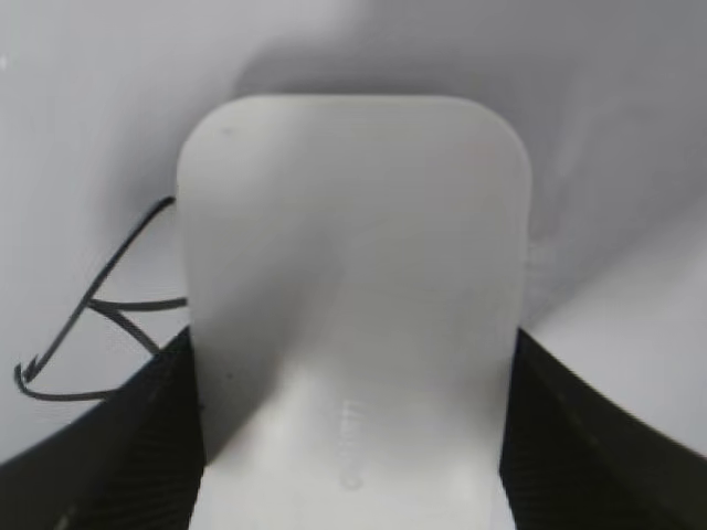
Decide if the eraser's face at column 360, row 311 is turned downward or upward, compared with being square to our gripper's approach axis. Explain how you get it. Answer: Normal (right, down, forward): x=-0.01, y=0.26, z=-0.97
Fingers: x=-0.02, y=-0.45, z=0.89
Result: upward
